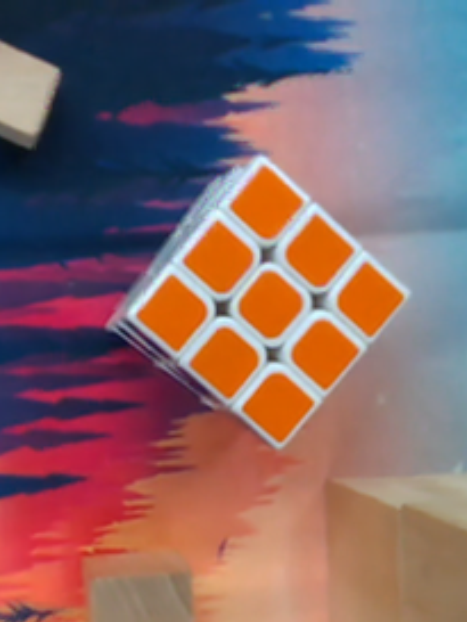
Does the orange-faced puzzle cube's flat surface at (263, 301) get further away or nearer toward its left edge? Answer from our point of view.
nearer

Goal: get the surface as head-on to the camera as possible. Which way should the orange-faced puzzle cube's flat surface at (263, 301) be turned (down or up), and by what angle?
turn it up by 1 deg

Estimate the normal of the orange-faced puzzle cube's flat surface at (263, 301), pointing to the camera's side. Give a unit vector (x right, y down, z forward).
(0.22, 0.02, -0.98)

